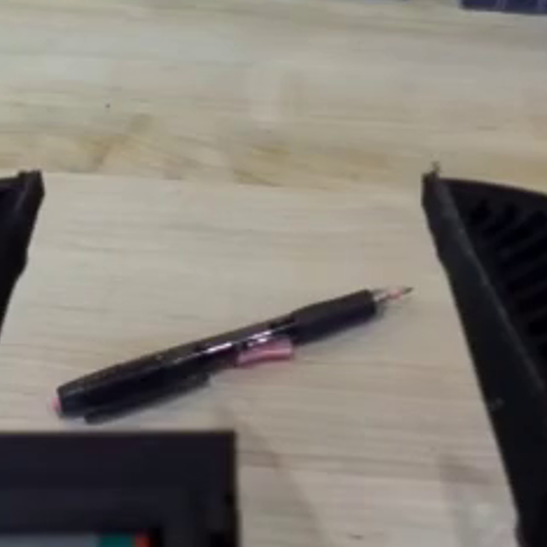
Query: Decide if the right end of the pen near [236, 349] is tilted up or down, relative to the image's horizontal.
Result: Up
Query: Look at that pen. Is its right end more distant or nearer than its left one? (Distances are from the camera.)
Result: More distant
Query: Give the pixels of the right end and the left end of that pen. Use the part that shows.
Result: [410, 290] and [55, 410]
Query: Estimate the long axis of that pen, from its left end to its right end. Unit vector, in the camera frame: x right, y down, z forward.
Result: [0.91, -0.29, 0.30]
